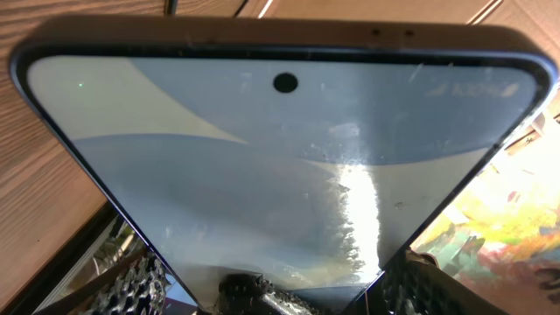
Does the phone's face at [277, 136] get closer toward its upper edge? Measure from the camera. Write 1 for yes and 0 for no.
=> 1
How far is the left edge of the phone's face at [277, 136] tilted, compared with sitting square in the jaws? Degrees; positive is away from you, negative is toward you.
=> 0
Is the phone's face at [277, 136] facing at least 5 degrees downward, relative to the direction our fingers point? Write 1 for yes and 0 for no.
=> 1
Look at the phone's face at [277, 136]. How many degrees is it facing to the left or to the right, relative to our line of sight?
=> Left by 1 degree
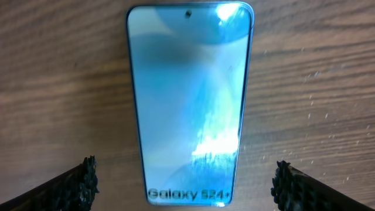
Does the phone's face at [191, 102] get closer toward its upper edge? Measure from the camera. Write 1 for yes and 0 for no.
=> 1
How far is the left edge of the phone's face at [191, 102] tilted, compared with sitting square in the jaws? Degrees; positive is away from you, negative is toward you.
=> 1
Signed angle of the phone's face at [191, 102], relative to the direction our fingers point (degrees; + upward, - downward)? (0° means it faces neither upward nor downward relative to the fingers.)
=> 4
